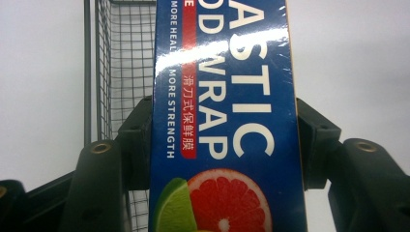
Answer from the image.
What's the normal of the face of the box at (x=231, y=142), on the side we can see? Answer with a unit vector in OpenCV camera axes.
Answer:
(0.03, -0.23, -0.97)
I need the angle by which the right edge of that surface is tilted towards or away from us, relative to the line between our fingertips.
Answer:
2 degrees away
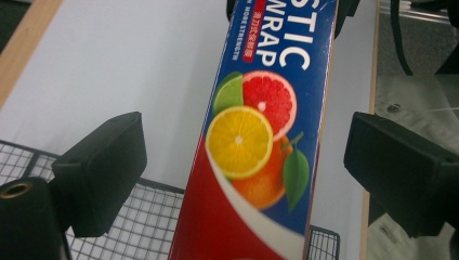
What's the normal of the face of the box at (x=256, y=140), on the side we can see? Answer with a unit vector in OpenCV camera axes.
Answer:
(-0.10, -0.29, -0.95)
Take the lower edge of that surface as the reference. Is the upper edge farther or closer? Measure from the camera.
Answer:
Farther
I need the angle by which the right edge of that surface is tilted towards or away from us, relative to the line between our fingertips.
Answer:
6 degrees towards
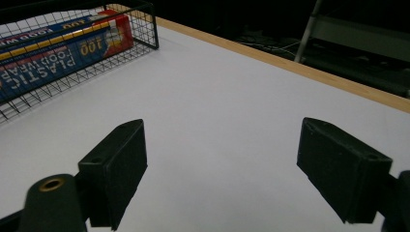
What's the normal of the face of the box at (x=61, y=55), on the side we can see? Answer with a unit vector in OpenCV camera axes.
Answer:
(0.77, 0.41, -0.49)
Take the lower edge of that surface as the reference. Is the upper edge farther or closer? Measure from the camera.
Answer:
Closer
